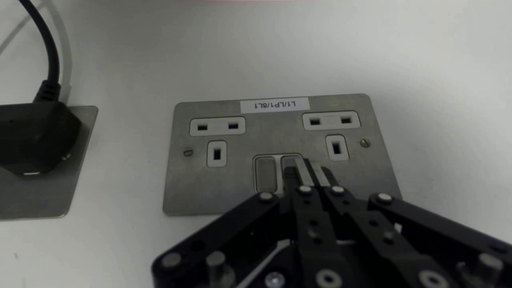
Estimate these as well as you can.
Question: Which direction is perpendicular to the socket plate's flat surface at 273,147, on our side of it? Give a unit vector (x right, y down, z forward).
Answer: x=-0.02, y=-0.49, z=-0.87

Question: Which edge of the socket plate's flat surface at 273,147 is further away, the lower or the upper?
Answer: upper

